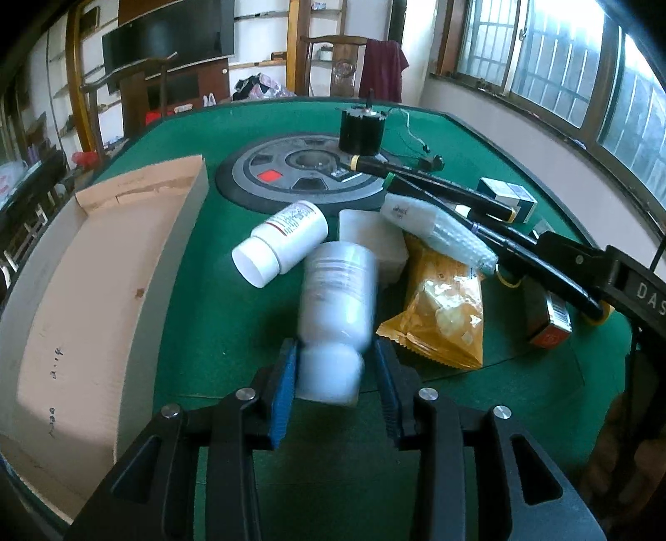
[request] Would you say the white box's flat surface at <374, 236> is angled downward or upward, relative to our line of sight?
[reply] up
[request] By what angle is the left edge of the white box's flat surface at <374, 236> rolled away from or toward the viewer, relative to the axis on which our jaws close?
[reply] 0°
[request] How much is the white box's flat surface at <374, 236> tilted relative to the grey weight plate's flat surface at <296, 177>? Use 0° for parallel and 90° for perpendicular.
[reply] 3°
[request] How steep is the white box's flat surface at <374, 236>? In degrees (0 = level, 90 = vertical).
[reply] 3°
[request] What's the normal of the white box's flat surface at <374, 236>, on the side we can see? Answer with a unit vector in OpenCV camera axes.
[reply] (0.01, -0.63, -0.78)
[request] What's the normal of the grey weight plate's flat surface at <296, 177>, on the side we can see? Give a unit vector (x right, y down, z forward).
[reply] (0.06, -0.65, -0.76)
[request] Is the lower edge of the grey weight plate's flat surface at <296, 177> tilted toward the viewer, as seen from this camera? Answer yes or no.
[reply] yes
